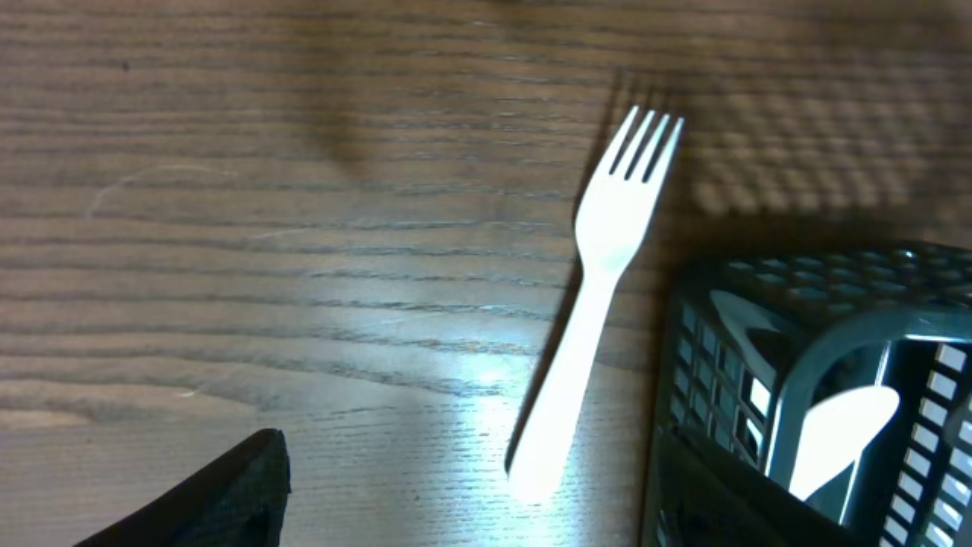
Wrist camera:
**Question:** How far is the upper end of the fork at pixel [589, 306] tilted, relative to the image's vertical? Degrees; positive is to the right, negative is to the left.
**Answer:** 17

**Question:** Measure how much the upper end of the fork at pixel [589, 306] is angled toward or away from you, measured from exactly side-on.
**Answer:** toward by 22 degrees

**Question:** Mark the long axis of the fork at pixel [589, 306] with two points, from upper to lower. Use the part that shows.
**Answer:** [650, 110] and [527, 503]

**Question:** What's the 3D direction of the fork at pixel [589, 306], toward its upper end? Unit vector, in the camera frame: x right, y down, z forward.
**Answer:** x=0.22, y=-0.93, z=-0.31

